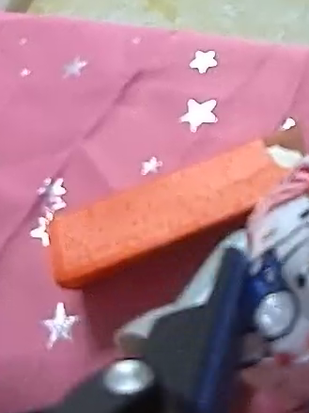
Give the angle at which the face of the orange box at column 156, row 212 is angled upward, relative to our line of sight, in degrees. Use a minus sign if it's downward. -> 37
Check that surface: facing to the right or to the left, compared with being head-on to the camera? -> Left.
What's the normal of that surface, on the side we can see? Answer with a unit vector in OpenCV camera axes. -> (-0.32, -0.58, -0.75)
